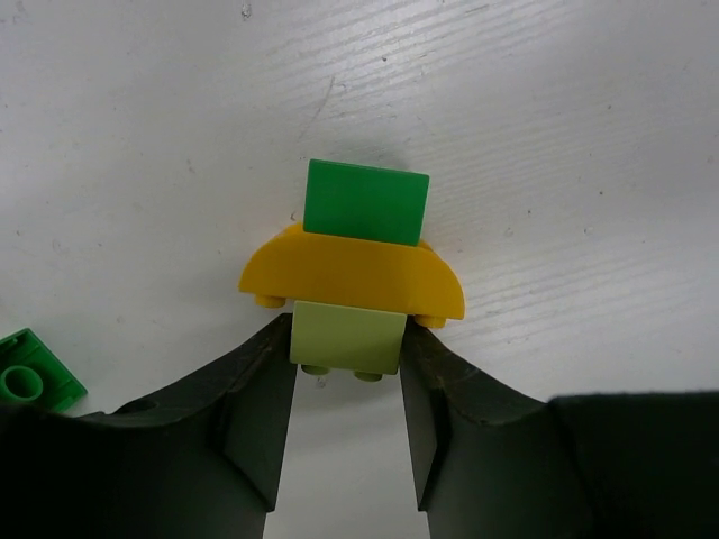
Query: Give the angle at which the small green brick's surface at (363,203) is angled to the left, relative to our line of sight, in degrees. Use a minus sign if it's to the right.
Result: 2
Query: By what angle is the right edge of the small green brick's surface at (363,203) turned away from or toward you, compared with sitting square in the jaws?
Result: 2 deg toward
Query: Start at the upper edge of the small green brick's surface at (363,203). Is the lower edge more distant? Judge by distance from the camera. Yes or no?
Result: yes
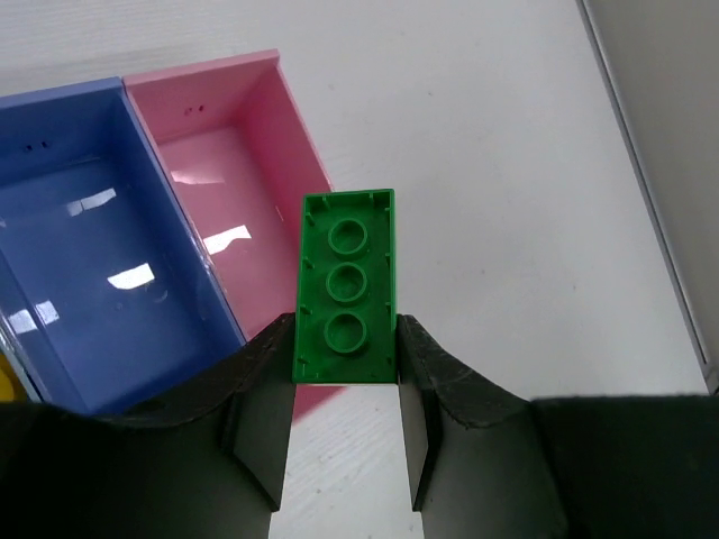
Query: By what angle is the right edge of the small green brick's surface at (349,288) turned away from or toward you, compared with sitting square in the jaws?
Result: 8 deg toward
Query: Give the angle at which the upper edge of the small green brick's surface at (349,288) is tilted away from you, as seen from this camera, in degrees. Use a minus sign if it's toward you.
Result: 18
